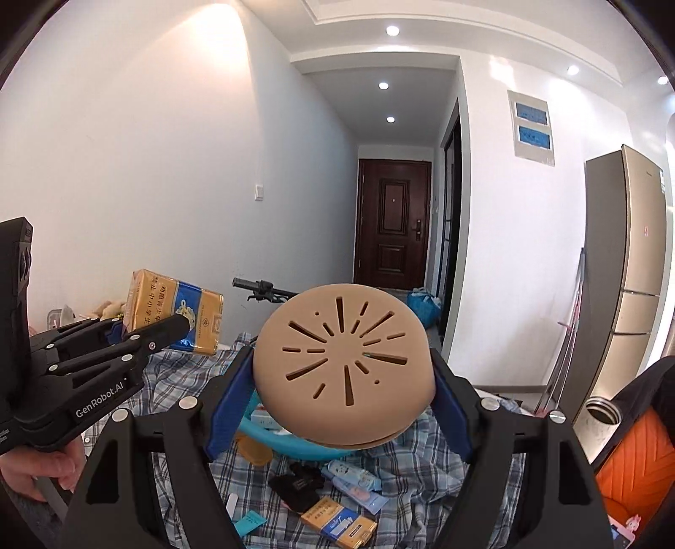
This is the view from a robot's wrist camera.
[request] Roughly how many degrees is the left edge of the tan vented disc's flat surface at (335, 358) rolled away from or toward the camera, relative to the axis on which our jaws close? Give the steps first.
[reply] Normal (right, down, forward): x=-0.13, y=-0.75, z=-0.65
Line between the fingertips: x=1.00, y=0.00, z=0.01
Result: away by 8 degrees
